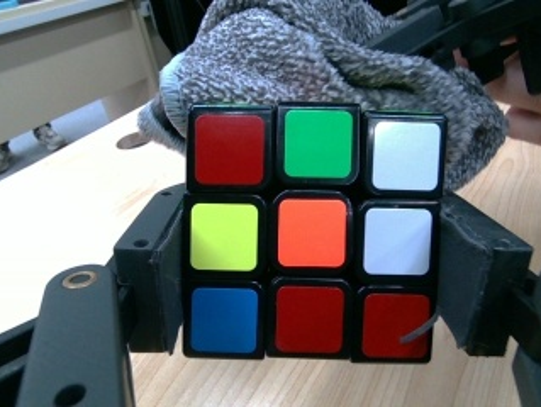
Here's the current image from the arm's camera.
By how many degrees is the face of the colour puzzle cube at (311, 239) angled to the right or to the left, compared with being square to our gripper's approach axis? 3 degrees left.
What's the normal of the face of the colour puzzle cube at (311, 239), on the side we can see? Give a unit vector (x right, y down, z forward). x=-0.04, y=0.06, z=-1.00
